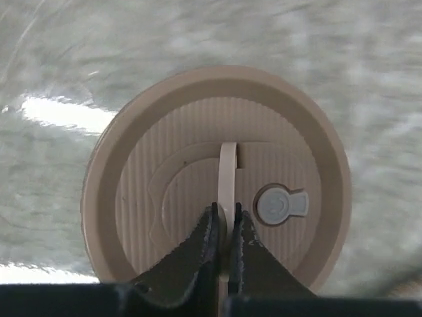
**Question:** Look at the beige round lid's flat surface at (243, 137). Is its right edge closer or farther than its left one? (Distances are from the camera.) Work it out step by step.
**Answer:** Normal (right, down, forward): [0.17, -0.04, -0.98]
Result: farther

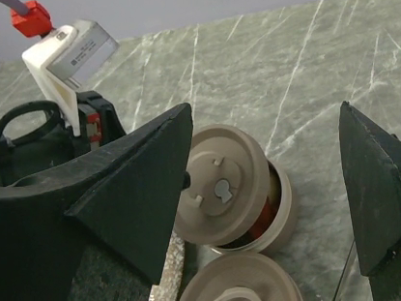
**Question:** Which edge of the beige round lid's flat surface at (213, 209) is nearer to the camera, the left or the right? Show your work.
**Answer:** Normal (right, down, forward): [-0.51, -0.19, -0.84]
Result: the right edge

